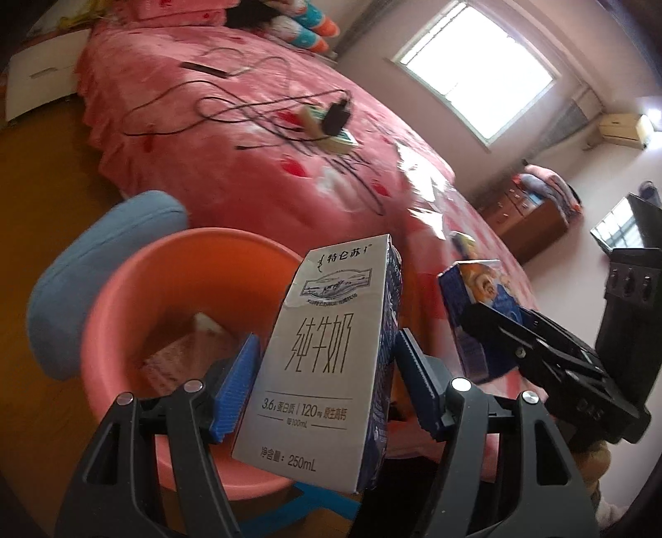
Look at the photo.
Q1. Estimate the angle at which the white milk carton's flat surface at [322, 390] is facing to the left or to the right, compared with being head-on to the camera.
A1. 24 deg left

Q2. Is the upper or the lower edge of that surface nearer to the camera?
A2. lower

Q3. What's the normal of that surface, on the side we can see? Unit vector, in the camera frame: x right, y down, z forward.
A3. x=-0.37, y=-0.59, z=-0.72

